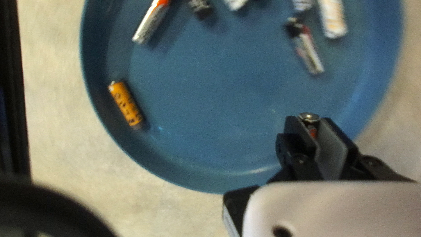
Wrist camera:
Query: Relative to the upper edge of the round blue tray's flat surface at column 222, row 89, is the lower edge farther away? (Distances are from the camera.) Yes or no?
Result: yes
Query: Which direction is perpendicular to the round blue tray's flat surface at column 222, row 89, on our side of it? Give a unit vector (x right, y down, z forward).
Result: (-0.02, 0.47, -0.88)
